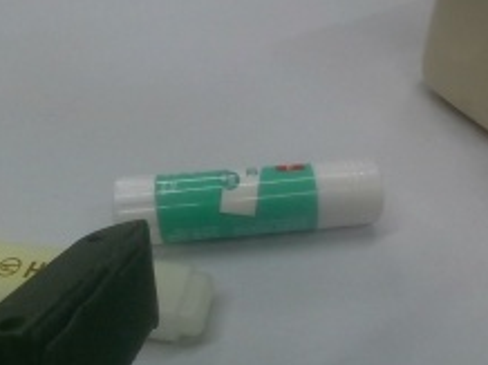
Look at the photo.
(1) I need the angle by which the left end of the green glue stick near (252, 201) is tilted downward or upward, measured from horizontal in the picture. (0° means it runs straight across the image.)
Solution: Down by 4°
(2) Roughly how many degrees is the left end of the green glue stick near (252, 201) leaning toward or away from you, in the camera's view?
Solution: Toward by 3°
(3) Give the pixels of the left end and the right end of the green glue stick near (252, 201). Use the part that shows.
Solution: (114, 210) and (382, 193)
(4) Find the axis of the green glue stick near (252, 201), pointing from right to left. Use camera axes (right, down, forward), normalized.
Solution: (-1.00, 0.06, -0.03)
